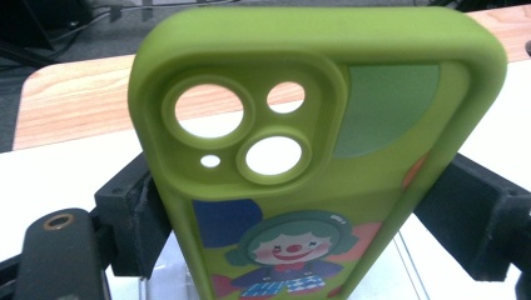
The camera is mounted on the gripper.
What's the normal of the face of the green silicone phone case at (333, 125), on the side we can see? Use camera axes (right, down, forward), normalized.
x=0.11, y=0.64, z=-0.76
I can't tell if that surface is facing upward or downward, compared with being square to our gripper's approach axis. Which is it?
downward
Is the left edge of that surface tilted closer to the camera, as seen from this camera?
yes
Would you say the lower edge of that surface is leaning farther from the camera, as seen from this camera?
yes
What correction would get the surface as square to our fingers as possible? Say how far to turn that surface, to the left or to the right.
turn it to the left by 7 deg
